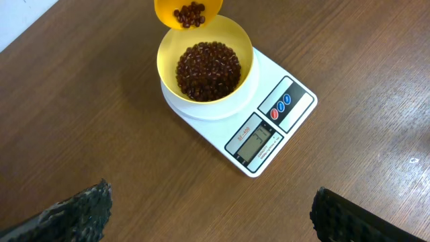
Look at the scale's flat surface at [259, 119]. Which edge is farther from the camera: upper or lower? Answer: The upper edge
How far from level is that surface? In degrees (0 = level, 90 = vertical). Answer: 6 degrees
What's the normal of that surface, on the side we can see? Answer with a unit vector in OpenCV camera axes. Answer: x=0.00, y=-0.16, z=-0.99
